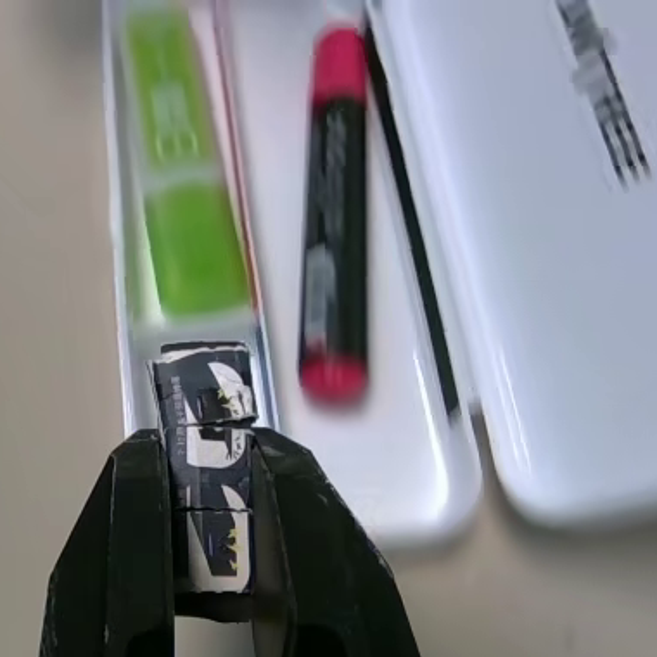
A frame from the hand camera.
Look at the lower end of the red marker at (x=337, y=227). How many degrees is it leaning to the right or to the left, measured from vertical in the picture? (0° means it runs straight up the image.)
left by 2°
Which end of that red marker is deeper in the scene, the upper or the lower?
upper
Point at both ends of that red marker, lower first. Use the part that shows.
(x=330, y=403) and (x=344, y=28)
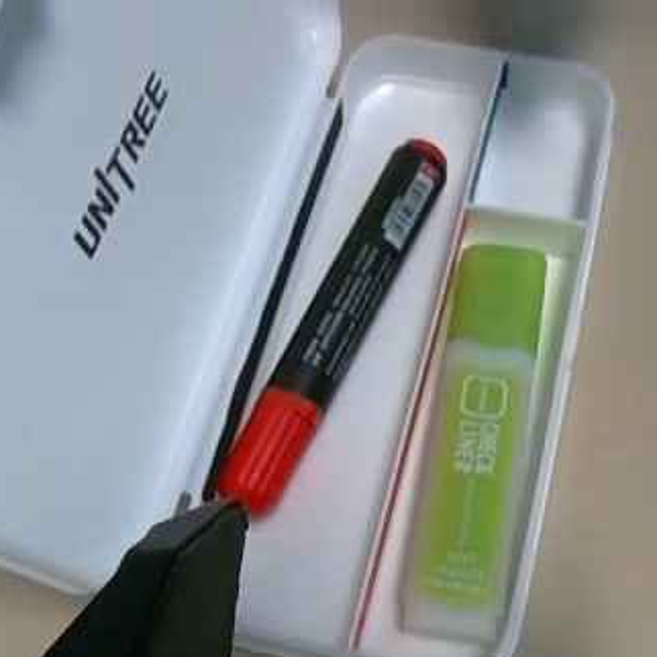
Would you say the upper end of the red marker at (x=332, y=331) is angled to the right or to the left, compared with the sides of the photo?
right
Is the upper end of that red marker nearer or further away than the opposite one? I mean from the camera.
further away
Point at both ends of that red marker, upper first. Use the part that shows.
(x=431, y=143) and (x=240, y=508)
